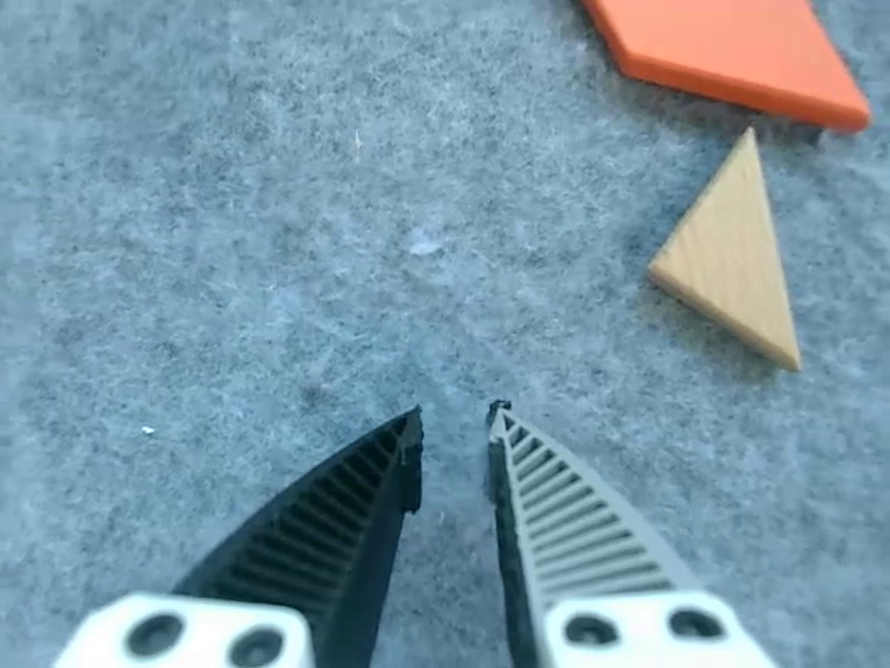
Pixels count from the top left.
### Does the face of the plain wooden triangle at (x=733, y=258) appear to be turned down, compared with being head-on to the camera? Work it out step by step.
Normal (right, down, forward): [-0.12, -0.07, -0.99]
Result: no

